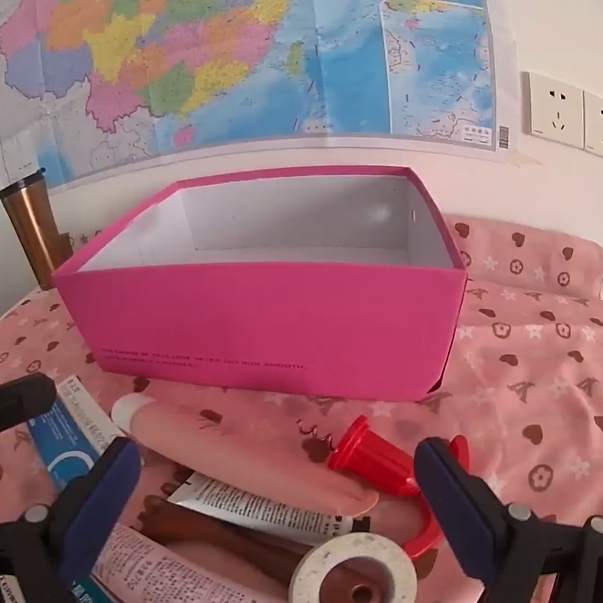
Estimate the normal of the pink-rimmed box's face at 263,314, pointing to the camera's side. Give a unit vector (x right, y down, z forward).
[-0.17, 0.57, -0.80]
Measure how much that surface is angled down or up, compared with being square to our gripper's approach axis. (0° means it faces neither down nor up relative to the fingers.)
29 degrees down.
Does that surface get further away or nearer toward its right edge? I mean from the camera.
Nearer.
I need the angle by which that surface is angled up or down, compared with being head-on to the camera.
38 degrees down.
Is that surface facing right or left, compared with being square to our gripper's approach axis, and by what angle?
15 degrees left.
